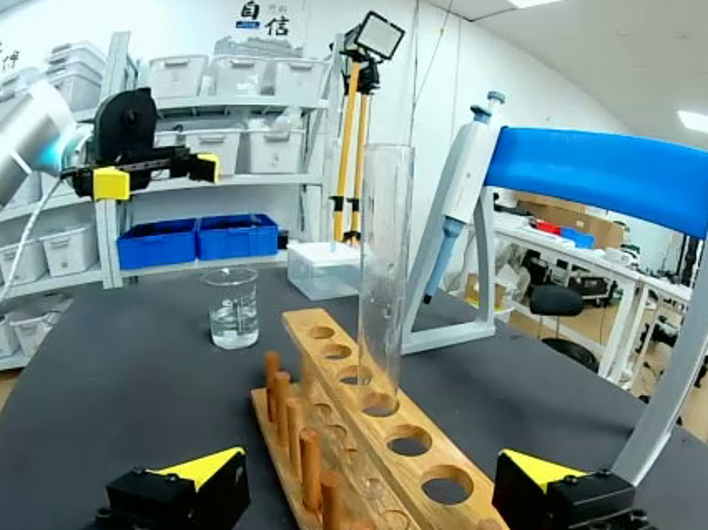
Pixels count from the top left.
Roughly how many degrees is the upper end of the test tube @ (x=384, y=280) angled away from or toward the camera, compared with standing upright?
Away by 1°
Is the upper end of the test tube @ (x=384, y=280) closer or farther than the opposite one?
Closer
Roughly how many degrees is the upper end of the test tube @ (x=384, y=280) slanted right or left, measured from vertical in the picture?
Right by 2°
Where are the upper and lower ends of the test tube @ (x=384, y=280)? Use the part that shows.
(x=388, y=144) and (x=379, y=416)
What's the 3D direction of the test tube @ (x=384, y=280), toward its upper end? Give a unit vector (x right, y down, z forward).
(0.00, -0.97, -0.23)
